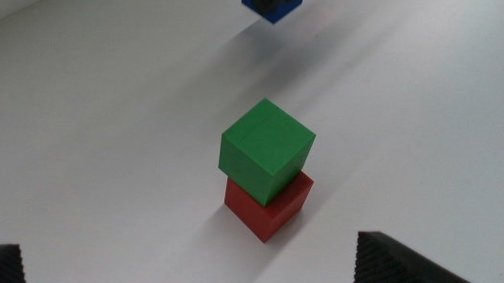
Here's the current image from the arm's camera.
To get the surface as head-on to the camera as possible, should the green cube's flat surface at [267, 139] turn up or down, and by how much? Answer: turn it down by 27°
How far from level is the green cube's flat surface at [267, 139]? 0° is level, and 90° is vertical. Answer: 5°
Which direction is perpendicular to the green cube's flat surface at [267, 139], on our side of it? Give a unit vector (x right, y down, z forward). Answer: (0.04, -0.44, -0.90)
